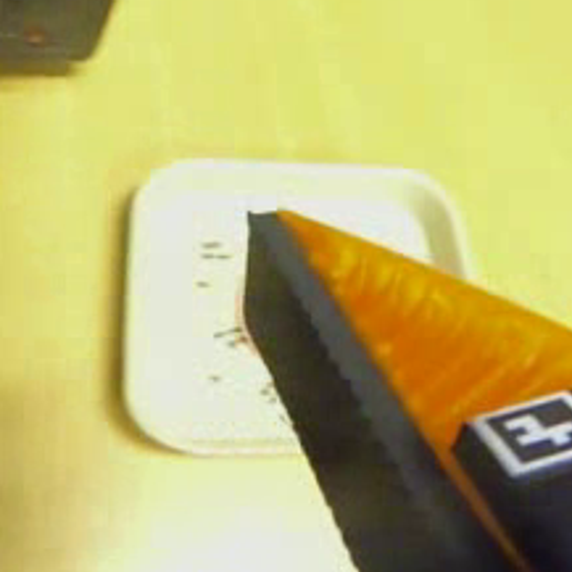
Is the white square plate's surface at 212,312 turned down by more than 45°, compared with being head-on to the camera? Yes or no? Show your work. Normal (right, down, forward): (0.33, -0.40, -0.86)
Result: no
